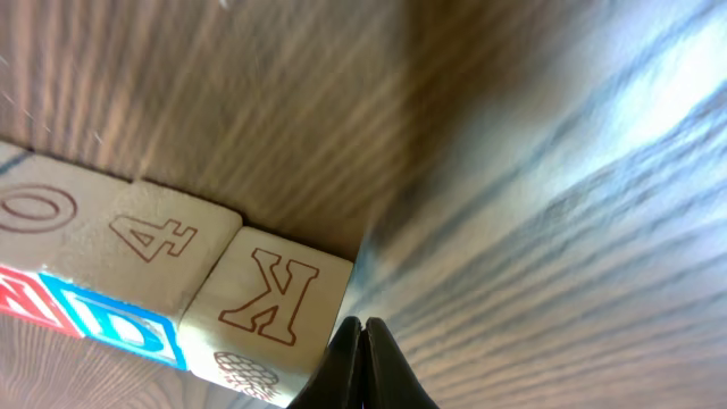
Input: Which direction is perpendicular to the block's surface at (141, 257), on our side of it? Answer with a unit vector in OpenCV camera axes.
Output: x=0.13, y=-0.57, z=-0.81
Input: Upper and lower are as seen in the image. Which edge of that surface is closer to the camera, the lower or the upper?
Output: lower
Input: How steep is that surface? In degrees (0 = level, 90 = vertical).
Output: 79 degrees
